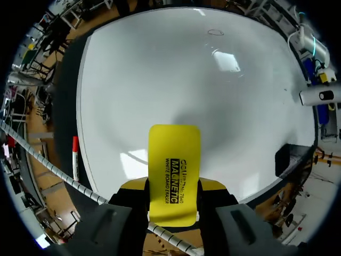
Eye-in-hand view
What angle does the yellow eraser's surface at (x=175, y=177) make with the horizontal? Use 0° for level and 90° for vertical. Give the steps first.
Normal (right, down, forward): [-0.01, -0.19, -0.98]
Up: [-0.02, -0.03, -1.00]
Result: 9°

